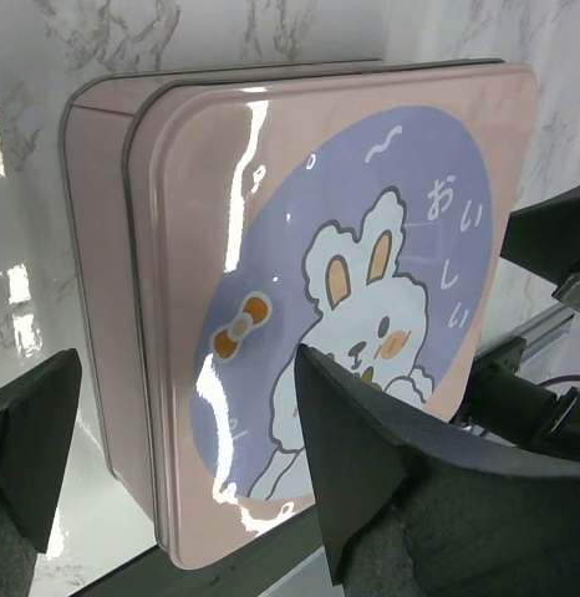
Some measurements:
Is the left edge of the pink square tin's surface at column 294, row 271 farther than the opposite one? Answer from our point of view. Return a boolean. false
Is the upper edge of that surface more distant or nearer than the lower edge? nearer
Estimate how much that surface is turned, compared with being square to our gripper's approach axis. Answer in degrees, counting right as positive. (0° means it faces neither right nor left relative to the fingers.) 34
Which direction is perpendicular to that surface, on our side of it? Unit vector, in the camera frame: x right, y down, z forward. (0.67, 0.39, -0.63)
